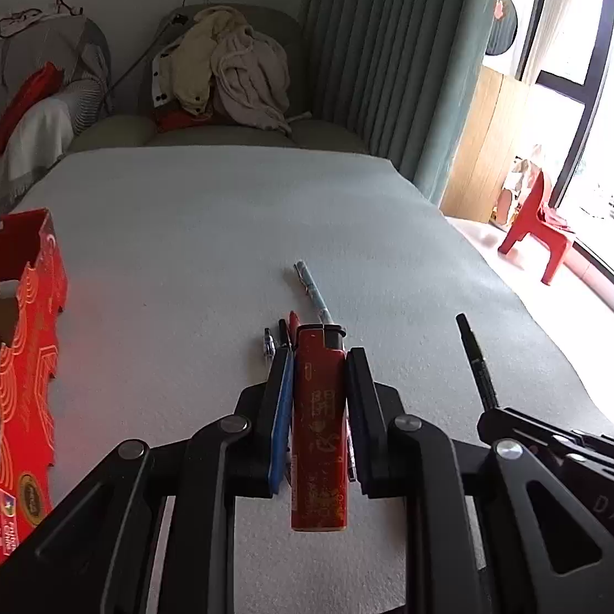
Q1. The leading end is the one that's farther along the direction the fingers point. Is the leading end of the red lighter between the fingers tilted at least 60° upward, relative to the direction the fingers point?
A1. No.

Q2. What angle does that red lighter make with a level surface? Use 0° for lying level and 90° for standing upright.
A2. 21°.

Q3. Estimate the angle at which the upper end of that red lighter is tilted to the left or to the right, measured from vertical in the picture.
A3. 1° left.

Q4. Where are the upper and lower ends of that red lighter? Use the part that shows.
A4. 318,322 and 321,531

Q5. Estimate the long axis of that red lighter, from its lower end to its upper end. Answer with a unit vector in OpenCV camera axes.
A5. [0.00, -0.91, 0.42]

